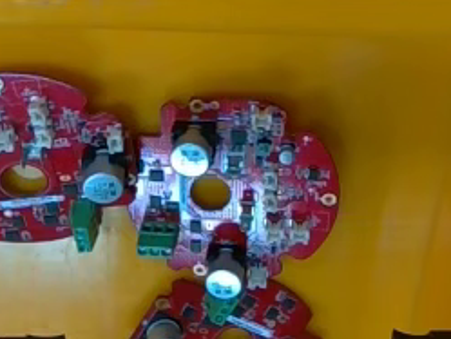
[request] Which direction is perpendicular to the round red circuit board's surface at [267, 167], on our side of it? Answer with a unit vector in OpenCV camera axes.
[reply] x=-0.09, y=0.58, z=-0.81
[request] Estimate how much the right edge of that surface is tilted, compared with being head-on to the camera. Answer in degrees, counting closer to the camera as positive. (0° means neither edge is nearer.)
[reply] 3
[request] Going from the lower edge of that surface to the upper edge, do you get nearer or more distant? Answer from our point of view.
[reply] nearer
